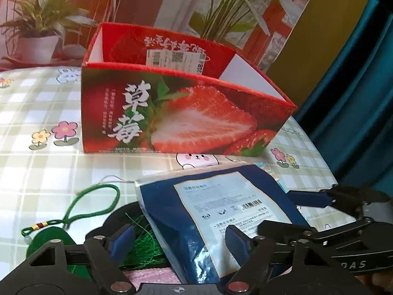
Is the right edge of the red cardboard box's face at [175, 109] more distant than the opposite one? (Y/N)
Y

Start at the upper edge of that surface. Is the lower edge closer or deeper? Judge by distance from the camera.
deeper

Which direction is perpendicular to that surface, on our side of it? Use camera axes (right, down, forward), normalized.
[0.28, 0.73, -0.62]

